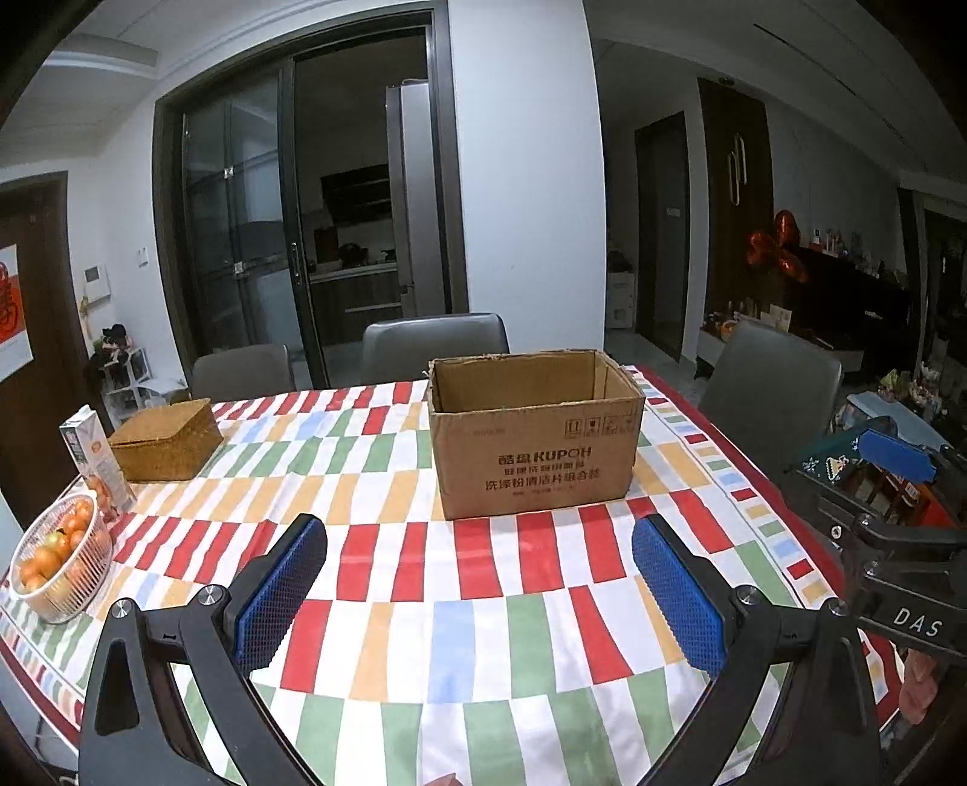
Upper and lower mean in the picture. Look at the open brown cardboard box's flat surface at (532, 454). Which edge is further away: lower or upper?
The lower edge

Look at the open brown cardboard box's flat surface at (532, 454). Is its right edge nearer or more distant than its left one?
More distant

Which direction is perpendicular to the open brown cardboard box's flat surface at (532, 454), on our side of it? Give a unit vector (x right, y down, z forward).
[0.09, 0.47, -0.88]

